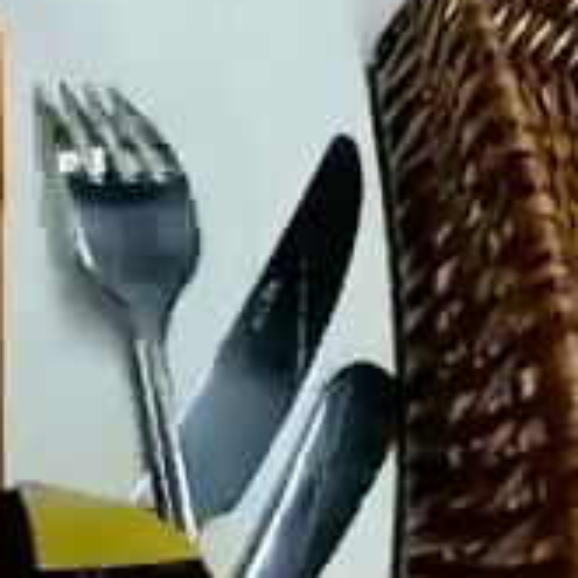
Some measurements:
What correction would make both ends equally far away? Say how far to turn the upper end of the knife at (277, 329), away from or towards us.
turn it towards us by 35 degrees
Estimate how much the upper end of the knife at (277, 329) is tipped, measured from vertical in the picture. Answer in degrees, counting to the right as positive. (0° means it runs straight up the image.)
24
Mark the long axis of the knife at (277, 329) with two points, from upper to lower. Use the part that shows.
(353, 139) and (186, 513)
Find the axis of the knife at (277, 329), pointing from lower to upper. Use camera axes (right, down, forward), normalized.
[0.32, -0.75, 0.58]
